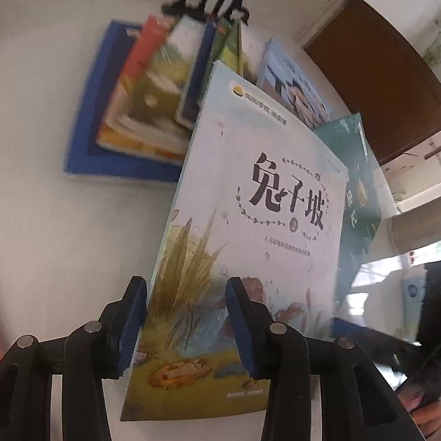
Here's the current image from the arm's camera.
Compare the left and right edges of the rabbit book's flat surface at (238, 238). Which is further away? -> the right edge
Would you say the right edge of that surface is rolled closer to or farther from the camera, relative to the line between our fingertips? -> farther from the camera
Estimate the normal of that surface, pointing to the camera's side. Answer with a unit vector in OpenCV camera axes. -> [0.55, -0.04, -0.84]
